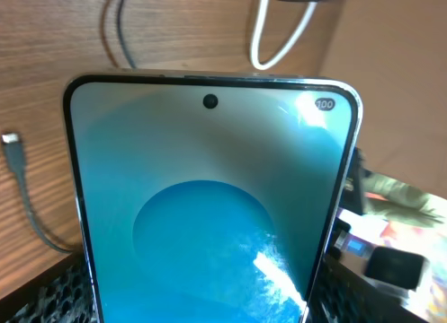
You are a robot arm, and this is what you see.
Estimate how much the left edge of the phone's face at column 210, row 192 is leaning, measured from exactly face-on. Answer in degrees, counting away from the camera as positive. -1
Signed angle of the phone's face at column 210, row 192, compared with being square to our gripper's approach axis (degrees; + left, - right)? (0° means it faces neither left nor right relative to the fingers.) 1
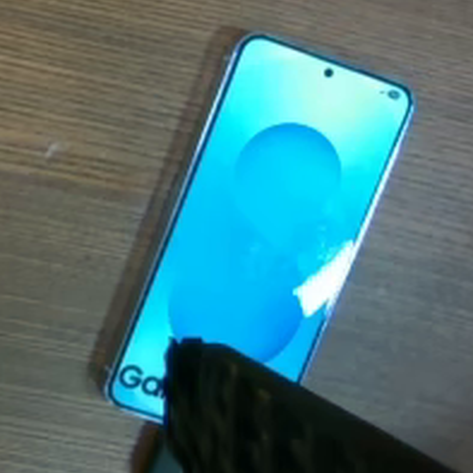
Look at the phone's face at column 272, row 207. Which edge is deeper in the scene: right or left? right
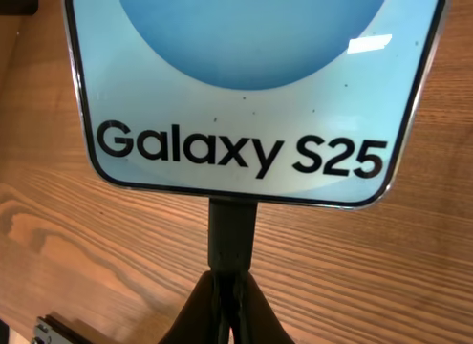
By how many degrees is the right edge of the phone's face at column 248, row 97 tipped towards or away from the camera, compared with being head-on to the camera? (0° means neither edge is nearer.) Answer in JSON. {"direction": "towards", "degrees": 5}
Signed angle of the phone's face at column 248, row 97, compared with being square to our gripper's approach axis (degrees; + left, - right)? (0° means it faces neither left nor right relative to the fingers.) 8
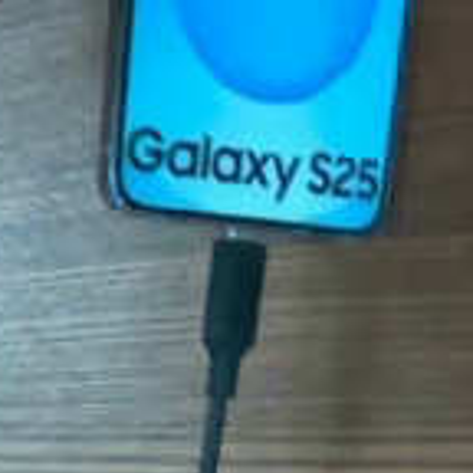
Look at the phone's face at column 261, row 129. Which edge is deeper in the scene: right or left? right
